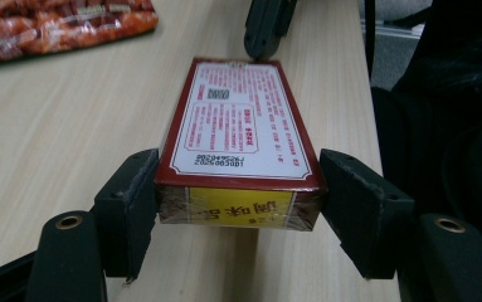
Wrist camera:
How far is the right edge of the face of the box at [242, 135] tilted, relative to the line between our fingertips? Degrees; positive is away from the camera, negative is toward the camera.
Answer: 1
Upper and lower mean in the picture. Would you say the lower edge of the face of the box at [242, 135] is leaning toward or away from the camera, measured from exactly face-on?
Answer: Toward
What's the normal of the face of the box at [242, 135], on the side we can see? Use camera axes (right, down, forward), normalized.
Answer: x=0.08, y=-0.76, z=-0.65
